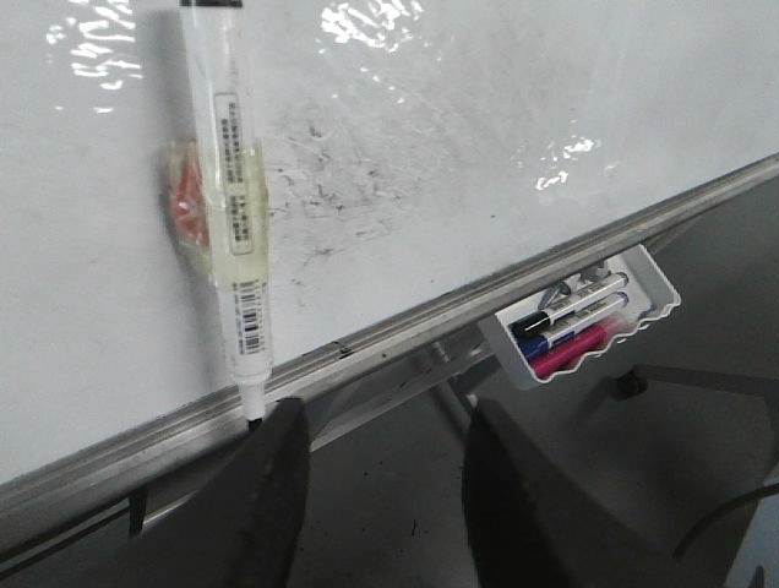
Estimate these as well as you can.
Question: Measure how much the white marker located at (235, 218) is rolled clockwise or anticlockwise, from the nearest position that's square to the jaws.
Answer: 3 degrees anticlockwise.

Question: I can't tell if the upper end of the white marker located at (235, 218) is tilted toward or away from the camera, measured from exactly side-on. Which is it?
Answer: Toward the camera.

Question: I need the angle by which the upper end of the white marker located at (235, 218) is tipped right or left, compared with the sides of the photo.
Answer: 6 degrees left.

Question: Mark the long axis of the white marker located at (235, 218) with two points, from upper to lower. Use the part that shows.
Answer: (213, 0) and (254, 419)

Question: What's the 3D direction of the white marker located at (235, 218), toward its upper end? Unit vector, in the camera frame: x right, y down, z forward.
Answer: x=0.00, y=-0.92, z=-0.39

